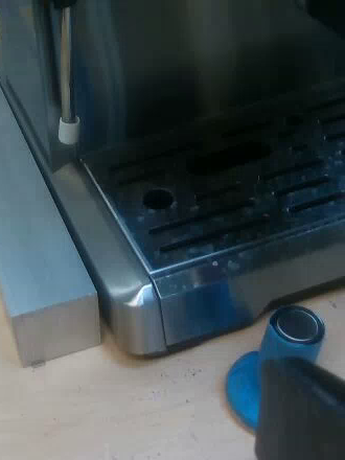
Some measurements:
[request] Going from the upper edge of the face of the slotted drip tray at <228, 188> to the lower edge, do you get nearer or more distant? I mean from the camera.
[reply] nearer
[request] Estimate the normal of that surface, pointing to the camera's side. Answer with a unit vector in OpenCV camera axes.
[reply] x=0.03, y=-0.71, z=-0.71
